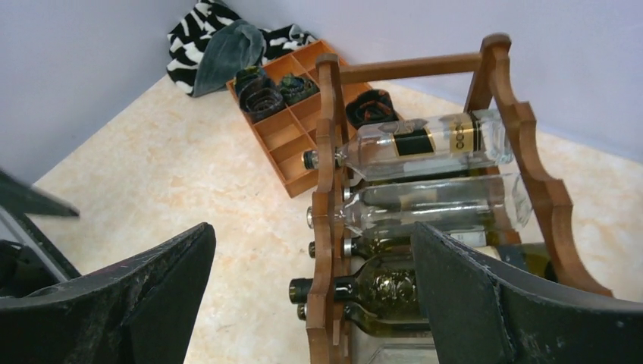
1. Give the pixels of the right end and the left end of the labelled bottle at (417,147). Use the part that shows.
(511,137) and (334,156)
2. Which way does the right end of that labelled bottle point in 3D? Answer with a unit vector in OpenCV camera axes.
[0.96, -0.09, -0.28]
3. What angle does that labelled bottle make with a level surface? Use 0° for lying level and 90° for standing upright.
7 degrees
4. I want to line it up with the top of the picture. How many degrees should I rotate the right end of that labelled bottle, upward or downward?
Turn it downward by 6 degrees
